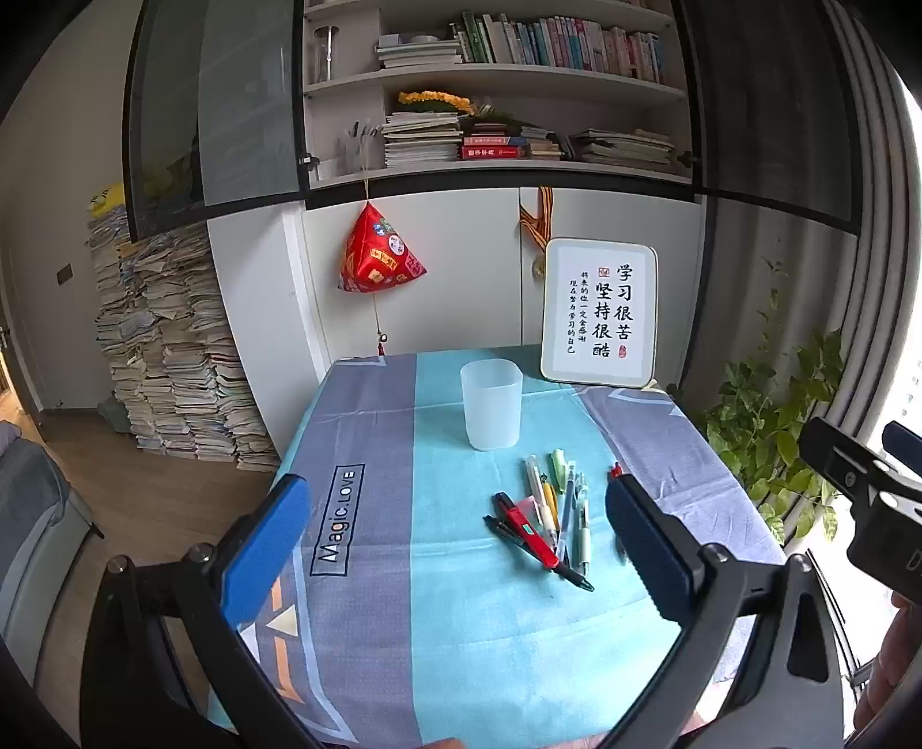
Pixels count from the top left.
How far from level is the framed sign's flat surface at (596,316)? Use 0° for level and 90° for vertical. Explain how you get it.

Normal (right, down, forward): (-0.27, 0.08, -0.96)
Up: (-0.06, -0.87, -0.50)
Result: 65°

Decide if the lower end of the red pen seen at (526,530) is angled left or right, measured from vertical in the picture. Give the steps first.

Ends: lower (555,567); upper (497,493)
Result: right

